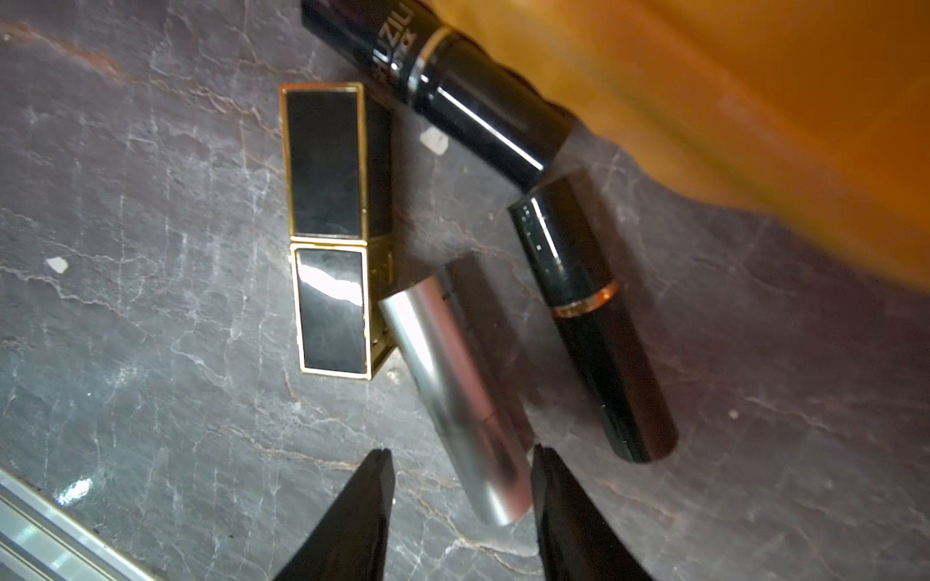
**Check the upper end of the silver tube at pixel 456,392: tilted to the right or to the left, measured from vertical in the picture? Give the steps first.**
Ends: upper 404,287; lower 519,518
Result: Left.

